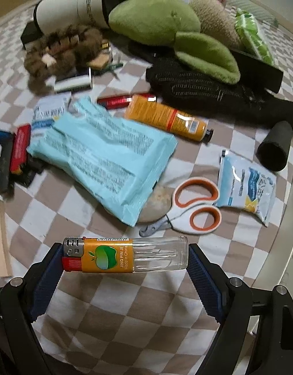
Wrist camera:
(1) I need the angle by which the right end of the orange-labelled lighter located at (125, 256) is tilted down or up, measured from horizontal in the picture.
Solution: 2° up
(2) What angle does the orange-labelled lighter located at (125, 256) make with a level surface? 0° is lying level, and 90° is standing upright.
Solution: 8°
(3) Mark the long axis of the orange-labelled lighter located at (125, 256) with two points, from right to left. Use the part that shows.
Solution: (189, 251) and (61, 256)
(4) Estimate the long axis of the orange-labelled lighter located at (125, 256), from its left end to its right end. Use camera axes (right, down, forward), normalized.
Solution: (0.97, 0.01, 0.23)
